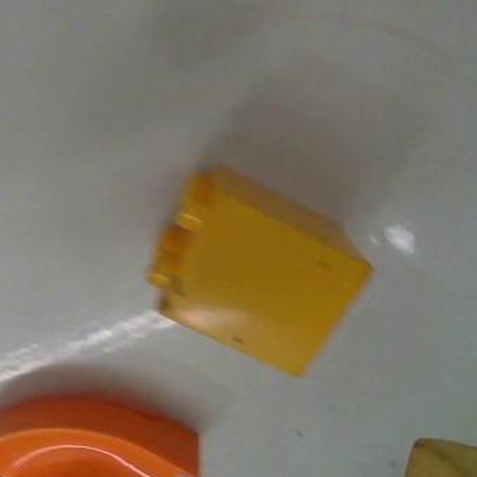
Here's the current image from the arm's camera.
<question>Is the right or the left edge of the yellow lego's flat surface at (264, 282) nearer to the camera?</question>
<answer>The left edge.</answer>
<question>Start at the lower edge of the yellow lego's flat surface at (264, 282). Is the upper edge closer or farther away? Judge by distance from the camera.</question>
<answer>Closer.</answer>
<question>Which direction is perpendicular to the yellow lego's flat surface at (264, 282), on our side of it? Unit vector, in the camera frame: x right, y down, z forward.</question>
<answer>[0.11, 0.30, -0.95]</answer>
